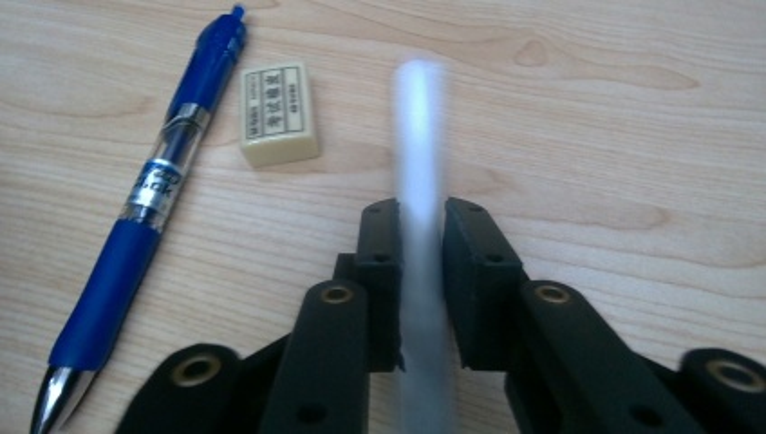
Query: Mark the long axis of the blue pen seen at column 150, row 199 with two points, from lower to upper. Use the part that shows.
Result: column 44, row 433 and column 238, row 5
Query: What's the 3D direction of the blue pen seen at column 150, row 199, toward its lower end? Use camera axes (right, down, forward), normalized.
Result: x=-0.14, y=0.89, z=-0.43
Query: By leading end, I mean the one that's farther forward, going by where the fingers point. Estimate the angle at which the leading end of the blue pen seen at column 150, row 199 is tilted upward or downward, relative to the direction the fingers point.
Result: upward by 46 degrees
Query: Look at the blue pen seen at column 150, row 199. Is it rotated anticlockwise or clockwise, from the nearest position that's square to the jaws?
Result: clockwise
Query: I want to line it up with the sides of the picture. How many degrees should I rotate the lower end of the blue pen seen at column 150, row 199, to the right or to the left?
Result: turn it to the right by 24 degrees
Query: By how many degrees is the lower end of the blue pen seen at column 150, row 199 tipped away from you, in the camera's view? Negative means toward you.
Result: -25
